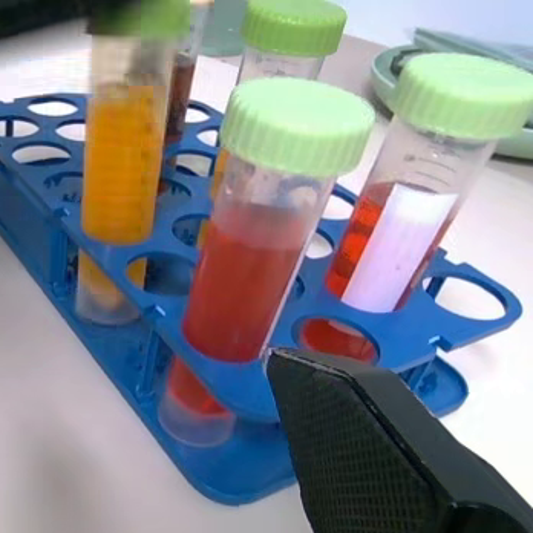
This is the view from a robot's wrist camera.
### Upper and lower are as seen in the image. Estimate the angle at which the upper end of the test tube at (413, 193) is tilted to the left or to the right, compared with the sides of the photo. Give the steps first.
Ends: upper (481, 56); lower (357, 308)
Result: To the right by 26 degrees.

